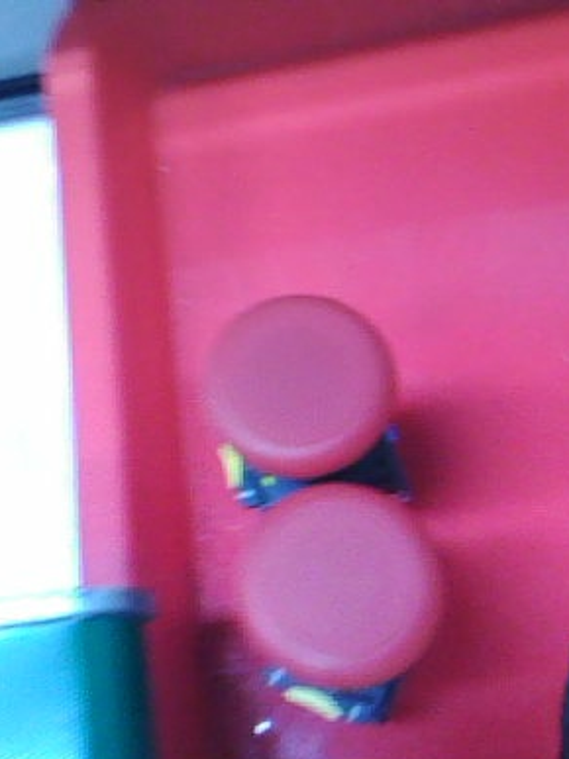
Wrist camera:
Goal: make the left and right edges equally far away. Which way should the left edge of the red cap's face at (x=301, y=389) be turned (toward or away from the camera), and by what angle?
turn it toward the camera by 4 deg
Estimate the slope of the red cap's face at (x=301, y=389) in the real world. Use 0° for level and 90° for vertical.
4 deg
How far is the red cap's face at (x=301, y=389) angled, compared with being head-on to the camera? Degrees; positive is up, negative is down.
19
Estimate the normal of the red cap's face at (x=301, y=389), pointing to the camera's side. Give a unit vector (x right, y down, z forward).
(-0.08, -0.33, -0.94)
